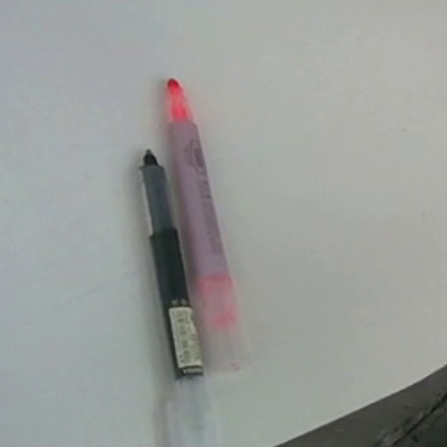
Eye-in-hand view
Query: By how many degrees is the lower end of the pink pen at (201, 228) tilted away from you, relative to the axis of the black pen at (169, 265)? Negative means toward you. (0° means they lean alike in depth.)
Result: 3
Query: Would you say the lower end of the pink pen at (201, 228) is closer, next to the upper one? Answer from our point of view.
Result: yep
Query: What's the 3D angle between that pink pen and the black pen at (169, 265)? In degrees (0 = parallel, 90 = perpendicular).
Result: 3 degrees
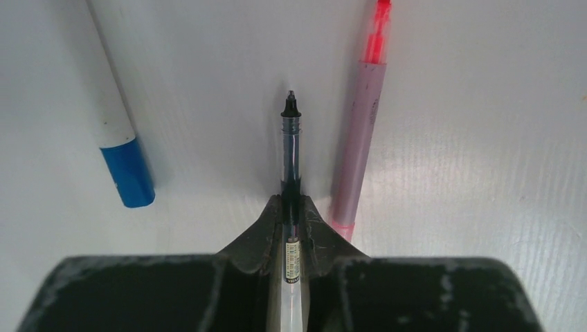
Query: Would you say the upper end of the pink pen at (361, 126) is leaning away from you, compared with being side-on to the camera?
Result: nope
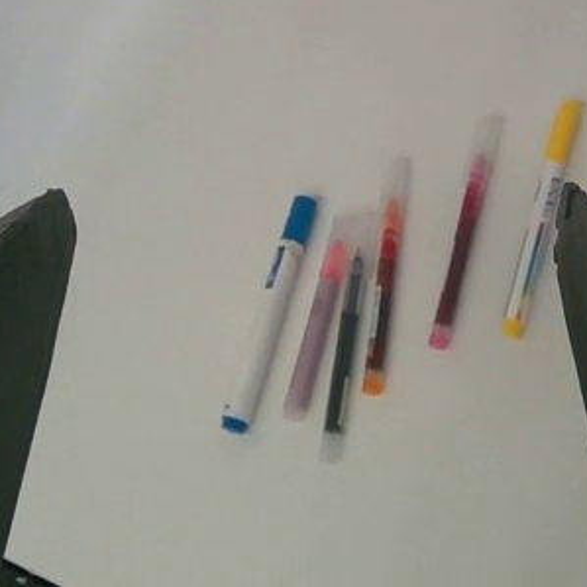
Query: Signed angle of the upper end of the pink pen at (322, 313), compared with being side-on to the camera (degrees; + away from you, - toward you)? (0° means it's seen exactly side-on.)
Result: 19
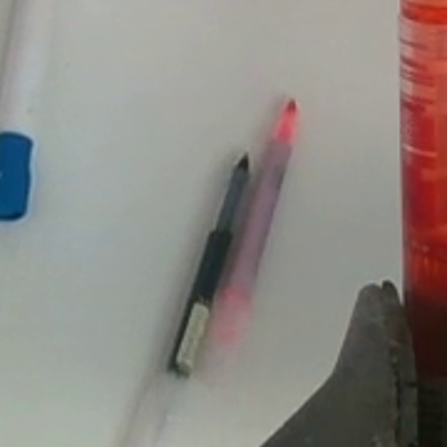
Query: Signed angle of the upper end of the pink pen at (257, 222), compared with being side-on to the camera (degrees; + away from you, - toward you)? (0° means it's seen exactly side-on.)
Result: 27
